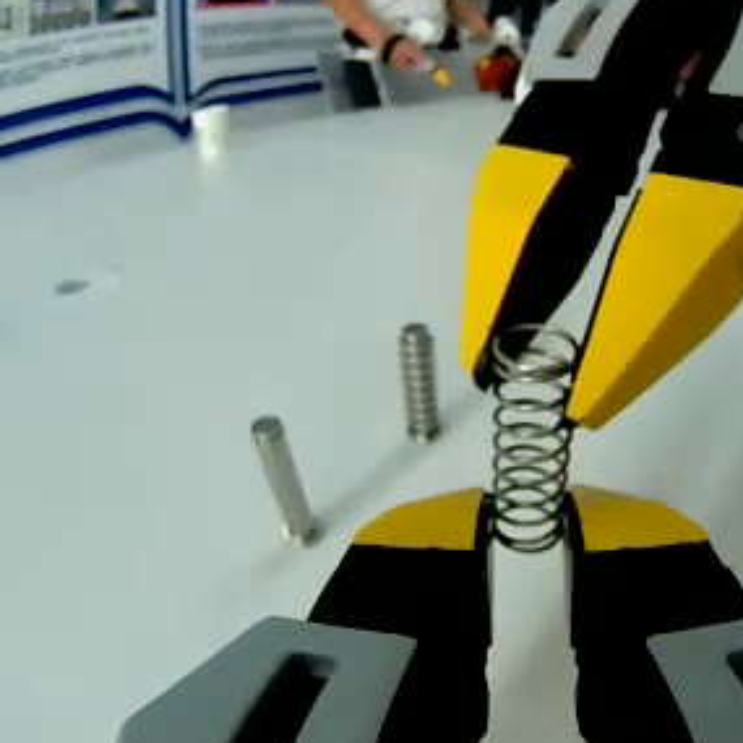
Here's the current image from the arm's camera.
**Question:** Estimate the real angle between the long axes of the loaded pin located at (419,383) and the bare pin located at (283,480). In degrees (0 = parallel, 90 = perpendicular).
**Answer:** 1 degree

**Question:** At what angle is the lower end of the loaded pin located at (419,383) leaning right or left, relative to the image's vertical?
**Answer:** 5 degrees right

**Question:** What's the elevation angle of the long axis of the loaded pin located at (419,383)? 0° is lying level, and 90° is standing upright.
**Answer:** 89 degrees

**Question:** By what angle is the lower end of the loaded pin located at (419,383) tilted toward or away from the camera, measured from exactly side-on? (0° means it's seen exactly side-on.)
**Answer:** 36 degrees away from the camera

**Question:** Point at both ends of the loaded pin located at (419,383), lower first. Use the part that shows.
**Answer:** (425,441) and (415,323)

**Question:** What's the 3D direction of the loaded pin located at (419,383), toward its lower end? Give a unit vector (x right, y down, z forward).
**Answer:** (0.10, 0.82, 0.56)

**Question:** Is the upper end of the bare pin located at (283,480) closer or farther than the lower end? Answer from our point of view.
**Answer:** closer

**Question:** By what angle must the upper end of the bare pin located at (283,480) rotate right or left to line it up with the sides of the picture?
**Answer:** turn it 19 degrees right

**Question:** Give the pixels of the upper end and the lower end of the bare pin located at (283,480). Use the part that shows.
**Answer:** (262,416) and (307,543)

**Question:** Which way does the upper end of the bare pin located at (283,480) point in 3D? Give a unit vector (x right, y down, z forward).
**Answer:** (-0.11, -0.82, -0.56)

